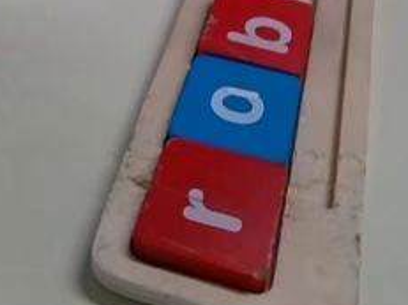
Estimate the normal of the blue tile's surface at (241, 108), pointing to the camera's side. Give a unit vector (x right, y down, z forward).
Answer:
x=0.12, y=-0.60, z=-0.79
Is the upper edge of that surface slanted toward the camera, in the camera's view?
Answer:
no
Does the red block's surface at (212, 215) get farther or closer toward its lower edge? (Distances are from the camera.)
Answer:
closer
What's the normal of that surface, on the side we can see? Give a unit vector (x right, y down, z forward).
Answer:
x=0.12, y=-0.59, z=-0.80
